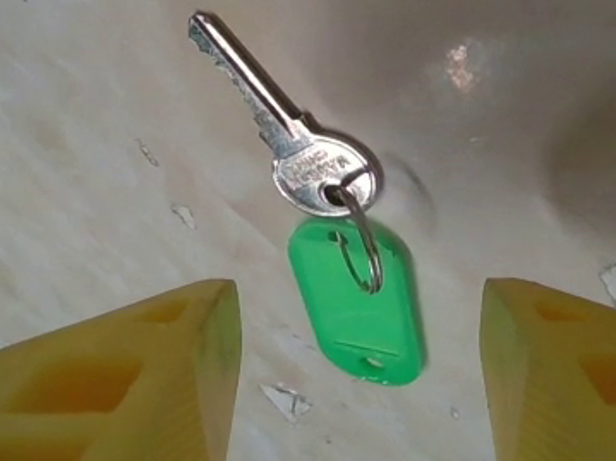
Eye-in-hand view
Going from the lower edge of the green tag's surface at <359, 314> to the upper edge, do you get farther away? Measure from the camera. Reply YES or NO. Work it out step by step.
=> Normal (right, down, forward): x=-0.37, y=0.72, z=-0.59
Result: NO
